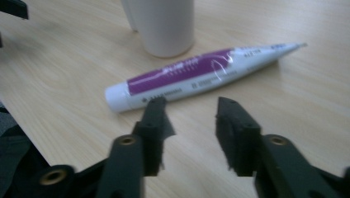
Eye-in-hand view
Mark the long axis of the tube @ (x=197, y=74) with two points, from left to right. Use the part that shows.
(x=106, y=101) and (x=305, y=43)
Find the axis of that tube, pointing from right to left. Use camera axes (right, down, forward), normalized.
x=-0.96, y=0.29, z=-0.05
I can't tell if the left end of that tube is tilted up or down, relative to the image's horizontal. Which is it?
down
